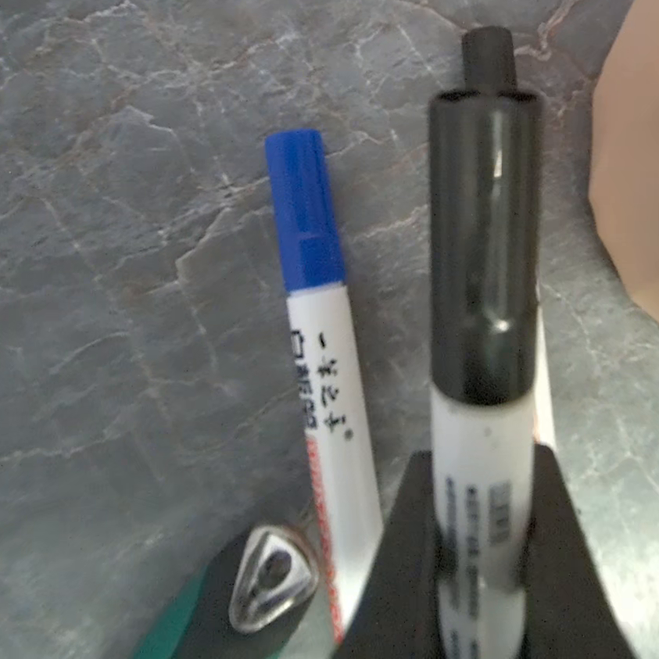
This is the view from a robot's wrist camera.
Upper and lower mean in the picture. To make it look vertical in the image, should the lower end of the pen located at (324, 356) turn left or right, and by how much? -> Turn it left by 8°.
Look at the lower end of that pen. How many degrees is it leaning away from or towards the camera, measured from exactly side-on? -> Away by 8°.
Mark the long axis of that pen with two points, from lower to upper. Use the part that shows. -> (363, 631) and (293, 130)
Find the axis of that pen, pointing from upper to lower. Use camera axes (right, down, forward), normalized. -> x=0.18, y=0.98, z=0.08
